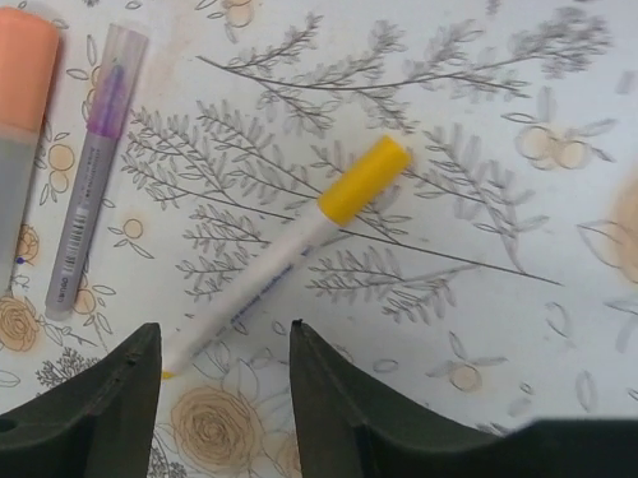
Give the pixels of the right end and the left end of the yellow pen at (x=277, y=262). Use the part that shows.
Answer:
(x=399, y=145) and (x=159, y=373)
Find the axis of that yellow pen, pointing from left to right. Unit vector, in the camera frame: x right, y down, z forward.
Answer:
[0.70, -0.66, -0.27]
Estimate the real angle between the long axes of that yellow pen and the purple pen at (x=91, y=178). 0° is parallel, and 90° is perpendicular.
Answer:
24 degrees
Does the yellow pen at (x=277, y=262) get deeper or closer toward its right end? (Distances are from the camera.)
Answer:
Closer
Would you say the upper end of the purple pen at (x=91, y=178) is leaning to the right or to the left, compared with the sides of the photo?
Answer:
To the right
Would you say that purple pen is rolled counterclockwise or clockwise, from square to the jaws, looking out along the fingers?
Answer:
Clockwise
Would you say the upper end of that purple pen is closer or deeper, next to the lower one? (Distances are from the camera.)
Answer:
Closer
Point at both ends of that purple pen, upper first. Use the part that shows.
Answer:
(x=129, y=30) and (x=55, y=319)
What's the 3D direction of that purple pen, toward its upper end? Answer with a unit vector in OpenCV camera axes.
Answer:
[0.37, -0.91, -0.19]
